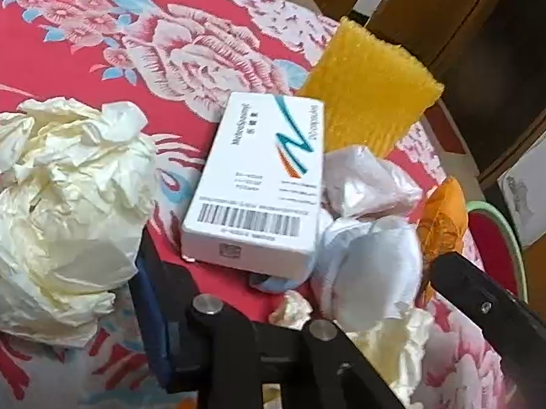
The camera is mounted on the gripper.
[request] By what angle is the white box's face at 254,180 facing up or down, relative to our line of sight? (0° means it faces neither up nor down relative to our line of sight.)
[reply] 44 degrees up.
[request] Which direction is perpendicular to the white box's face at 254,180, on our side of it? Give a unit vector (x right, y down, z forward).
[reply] [0.09, -0.65, -0.76]
